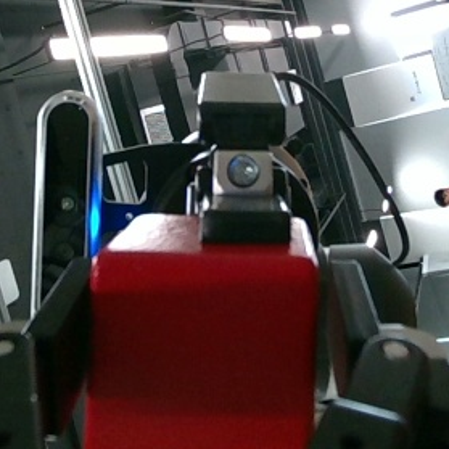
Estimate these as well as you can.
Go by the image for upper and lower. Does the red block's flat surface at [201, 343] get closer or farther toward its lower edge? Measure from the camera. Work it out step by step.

Normal (right, down, forward): [-0.06, 0.21, -0.98]
Result: farther

